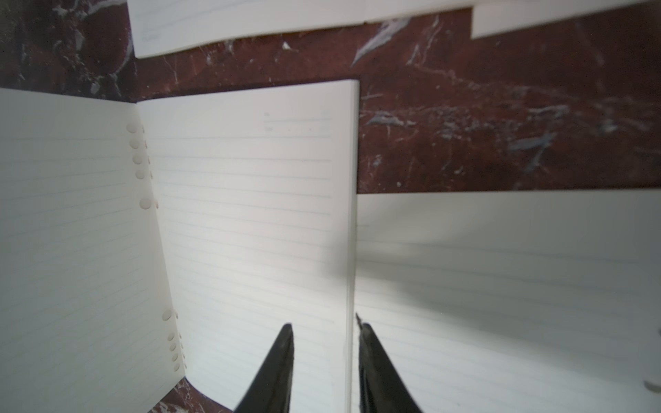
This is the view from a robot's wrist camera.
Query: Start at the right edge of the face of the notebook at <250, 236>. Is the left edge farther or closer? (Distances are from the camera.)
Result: farther
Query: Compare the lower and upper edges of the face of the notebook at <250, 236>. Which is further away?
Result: the lower edge
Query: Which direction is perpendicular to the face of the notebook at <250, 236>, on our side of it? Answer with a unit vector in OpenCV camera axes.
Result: x=-0.37, y=0.23, z=-0.90
